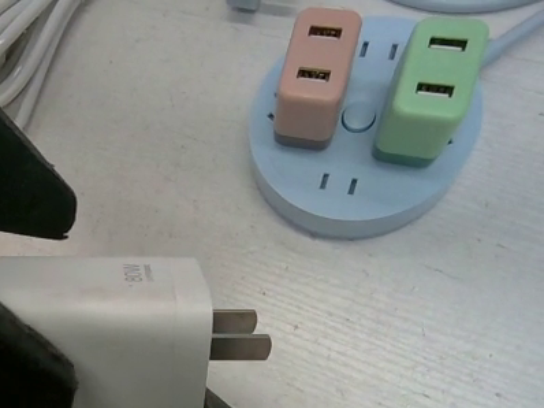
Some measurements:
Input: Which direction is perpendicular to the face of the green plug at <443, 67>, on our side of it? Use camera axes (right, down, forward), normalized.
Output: (-0.01, -0.34, -0.94)
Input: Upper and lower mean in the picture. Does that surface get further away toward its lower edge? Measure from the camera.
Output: nope
